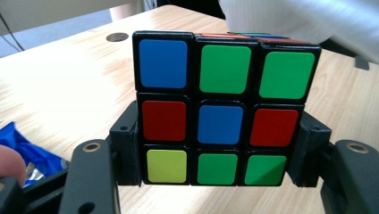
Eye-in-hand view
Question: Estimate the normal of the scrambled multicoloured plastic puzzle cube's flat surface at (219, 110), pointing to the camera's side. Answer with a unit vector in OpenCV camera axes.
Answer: (0.00, 0.32, -0.95)

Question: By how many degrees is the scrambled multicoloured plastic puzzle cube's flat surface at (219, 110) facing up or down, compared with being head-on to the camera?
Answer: Down by 20°.

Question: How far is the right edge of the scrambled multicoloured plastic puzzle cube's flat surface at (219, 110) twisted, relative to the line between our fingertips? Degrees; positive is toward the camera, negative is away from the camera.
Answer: 0

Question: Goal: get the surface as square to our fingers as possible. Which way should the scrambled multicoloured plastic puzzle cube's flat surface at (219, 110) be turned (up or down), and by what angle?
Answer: Turn it up by 1°.

